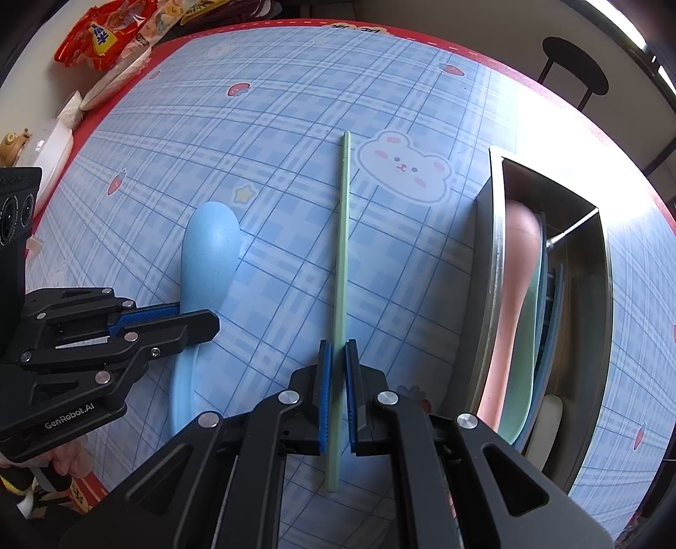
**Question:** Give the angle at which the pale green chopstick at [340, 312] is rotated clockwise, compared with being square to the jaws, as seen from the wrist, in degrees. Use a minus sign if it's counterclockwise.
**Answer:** 3

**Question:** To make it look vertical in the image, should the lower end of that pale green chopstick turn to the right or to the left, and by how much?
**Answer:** turn it 2 degrees to the right

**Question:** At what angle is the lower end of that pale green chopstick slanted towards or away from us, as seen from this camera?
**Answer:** 11 degrees towards us

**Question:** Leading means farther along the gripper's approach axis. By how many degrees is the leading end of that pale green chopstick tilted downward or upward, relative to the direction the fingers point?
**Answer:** 61 degrees upward

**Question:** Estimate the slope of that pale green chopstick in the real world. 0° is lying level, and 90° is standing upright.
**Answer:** 1 degree

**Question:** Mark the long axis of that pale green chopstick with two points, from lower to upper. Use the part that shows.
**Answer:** [332, 491] and [346, 131]

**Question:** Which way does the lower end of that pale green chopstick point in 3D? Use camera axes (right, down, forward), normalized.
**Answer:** x=-0.04, y=0.96, z=-0.26

